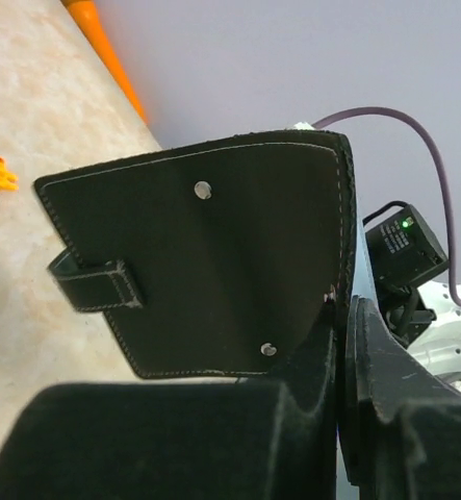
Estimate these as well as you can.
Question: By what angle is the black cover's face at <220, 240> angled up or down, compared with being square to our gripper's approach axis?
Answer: 19° up

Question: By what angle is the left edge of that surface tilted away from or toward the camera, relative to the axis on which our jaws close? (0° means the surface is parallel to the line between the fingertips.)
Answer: 11° away

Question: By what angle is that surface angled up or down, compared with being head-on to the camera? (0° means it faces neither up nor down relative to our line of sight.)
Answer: 32° down

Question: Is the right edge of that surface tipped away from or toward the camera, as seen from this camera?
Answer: toward

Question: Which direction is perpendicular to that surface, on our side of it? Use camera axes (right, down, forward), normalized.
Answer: (-0.41, 0.50, -0.76)

